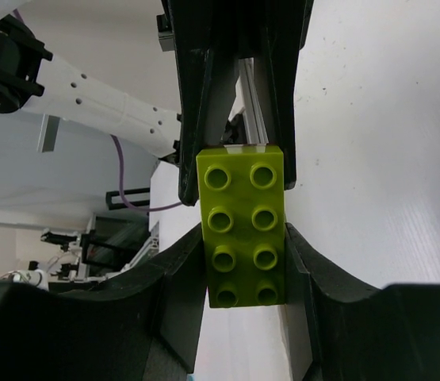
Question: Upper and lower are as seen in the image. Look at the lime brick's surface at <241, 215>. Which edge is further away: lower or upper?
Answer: the lower edge

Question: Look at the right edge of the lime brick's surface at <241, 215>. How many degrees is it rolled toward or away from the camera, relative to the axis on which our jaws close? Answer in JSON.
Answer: {"direction": "away", "degrees": 2}

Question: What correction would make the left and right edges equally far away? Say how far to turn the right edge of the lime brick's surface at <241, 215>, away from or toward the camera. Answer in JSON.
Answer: {"turn": "away", "degrees": 2}

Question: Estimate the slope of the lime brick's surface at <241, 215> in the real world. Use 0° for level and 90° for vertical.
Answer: 61 deg

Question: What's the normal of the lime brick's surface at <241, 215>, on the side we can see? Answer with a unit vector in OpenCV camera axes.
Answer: x=-0.09, y=0.21, z=-0.97

